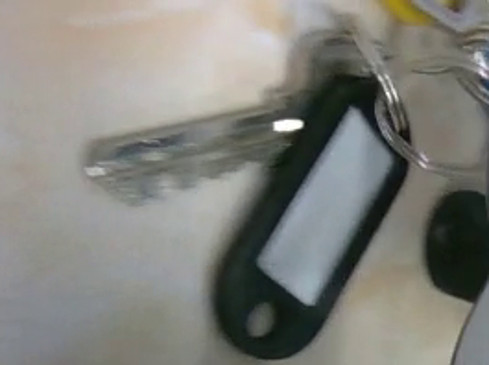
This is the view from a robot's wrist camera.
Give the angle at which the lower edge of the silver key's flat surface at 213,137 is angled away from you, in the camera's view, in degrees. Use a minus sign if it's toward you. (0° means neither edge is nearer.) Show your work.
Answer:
Normal (right, down, forward): x=0.66, y=0.09, z=-0.74
Result: 5
